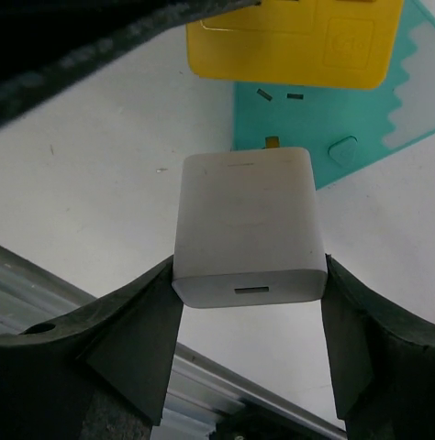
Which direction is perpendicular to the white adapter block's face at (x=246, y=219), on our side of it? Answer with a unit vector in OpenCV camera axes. (-0.17, -0.52, -0.84)
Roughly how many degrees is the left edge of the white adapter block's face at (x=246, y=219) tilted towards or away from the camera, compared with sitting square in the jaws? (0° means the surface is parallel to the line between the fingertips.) away by 3 degrees
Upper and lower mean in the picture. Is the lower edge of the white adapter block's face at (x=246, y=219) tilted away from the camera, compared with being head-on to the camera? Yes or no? no
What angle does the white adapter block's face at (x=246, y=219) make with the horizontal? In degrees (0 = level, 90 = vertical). 68 degrees
